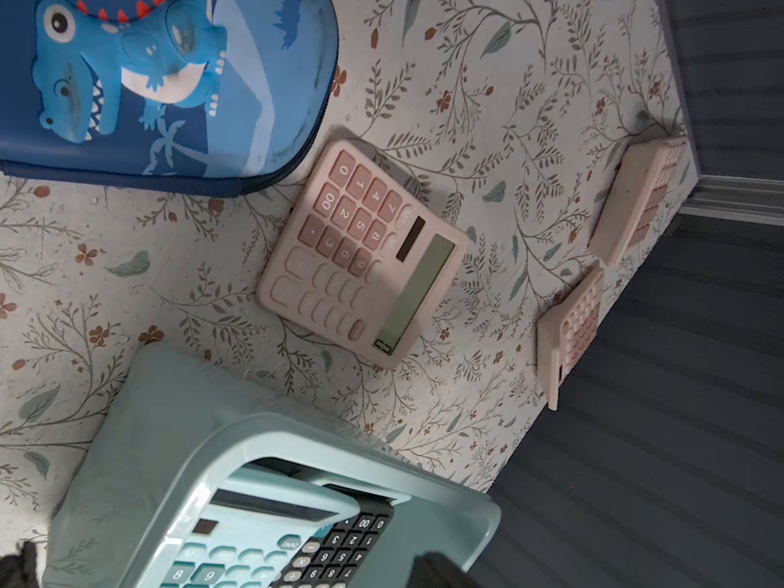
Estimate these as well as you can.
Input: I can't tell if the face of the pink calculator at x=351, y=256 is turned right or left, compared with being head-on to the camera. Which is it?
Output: Right.
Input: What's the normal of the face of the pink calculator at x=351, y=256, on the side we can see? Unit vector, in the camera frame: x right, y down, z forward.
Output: [0.64, 0.28, -0.72]
